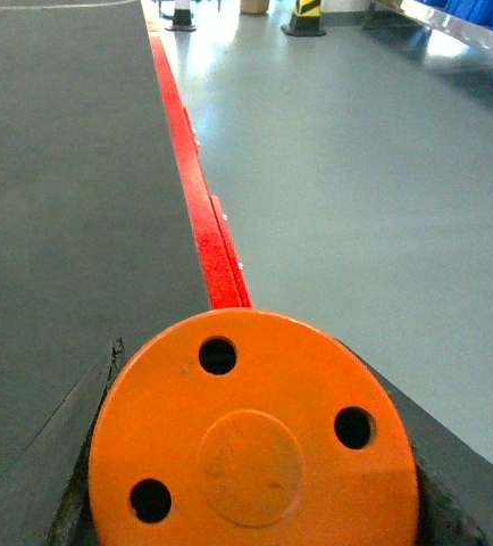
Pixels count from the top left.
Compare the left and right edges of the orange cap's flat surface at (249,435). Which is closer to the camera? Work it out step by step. Normal (right, down, forward): (0.14, -0.28, -0.95)
Result: Left.
